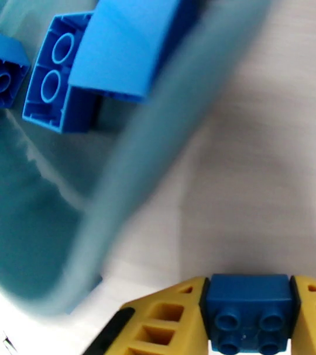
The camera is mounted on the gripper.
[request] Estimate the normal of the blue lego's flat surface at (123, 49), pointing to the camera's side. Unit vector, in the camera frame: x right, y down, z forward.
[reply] [-0.31, 0.15, -0.94]
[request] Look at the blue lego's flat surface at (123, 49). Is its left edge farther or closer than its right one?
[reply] farther
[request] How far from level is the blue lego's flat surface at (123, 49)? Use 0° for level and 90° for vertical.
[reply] 2°
